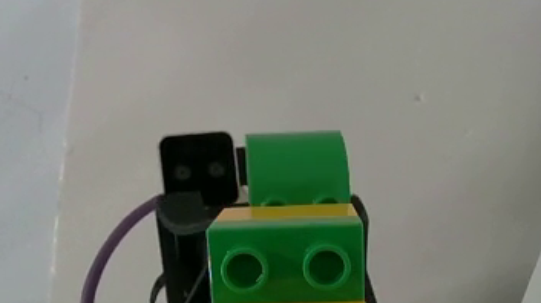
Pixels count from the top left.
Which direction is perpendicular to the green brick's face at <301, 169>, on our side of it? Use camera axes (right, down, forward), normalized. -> (0.01, -0.37, -0.93)
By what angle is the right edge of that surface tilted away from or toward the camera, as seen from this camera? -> away by 3°
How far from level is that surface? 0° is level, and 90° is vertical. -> 89°
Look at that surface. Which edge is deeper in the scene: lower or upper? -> upper
